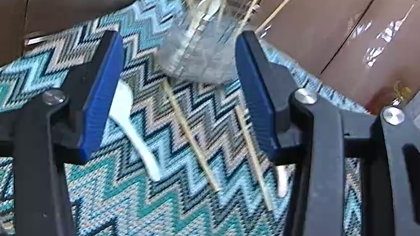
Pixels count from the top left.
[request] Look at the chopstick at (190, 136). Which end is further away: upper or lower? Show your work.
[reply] Ends: lower (219, 191); upper (162, 79)
Axis, upper to lower (right, down, forward): (0.43, 0.81, -0.39)
Result: upper
